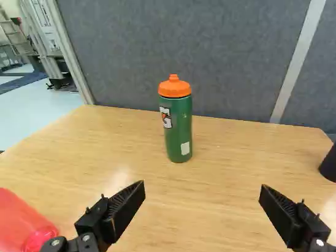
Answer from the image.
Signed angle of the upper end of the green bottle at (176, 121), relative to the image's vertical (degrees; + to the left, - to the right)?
4
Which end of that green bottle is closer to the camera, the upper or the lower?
The upper end.
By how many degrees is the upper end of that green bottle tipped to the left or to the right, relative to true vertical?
1 deg to the right.
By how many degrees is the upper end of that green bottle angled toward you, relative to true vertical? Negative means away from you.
-4
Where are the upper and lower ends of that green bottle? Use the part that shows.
(173, 74) and (179, 162)
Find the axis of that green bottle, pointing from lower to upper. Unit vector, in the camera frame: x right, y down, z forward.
[-0.08, -0.88, -0.46]
